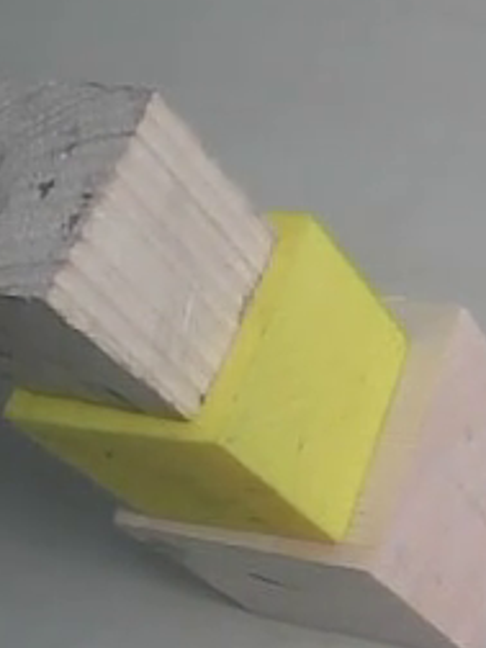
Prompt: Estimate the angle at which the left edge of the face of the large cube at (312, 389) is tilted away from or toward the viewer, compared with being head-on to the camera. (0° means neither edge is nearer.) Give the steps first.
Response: Normal (right, down, forward): [0.79, 0.10, -0.60]
Result: toward by 56 degrees

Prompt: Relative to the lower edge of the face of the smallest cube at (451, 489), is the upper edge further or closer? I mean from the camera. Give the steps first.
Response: Normal (right, down, forward): [0.80, 0.12, -0.59]
Result: closer

